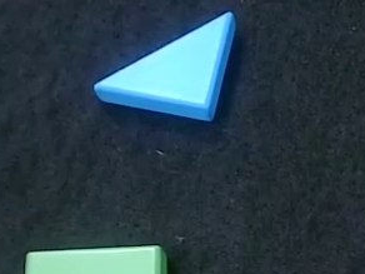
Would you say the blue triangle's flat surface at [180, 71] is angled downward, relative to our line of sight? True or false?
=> false
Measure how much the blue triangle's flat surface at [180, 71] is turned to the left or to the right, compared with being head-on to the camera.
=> to the left by 13°
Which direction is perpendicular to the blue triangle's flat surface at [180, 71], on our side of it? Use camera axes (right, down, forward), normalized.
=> [-0.19, -0.51, -0.84]
